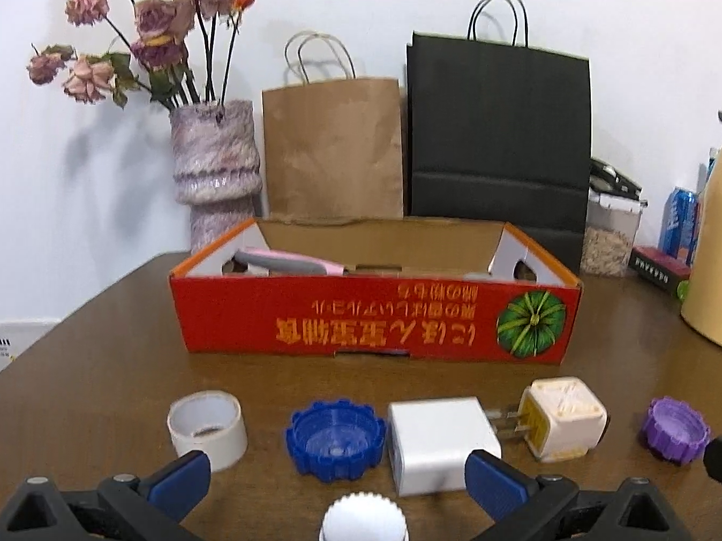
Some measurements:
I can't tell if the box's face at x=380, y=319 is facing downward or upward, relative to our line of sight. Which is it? Down.
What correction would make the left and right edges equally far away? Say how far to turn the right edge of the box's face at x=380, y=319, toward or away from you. Turn it away from me by 1 degree.
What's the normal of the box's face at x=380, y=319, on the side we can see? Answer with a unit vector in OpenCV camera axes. [-0.06, 0.36, -0.93]
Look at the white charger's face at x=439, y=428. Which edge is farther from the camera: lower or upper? Upper.
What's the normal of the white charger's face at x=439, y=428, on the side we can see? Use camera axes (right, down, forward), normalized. [0.00, -0.94, -0.34]
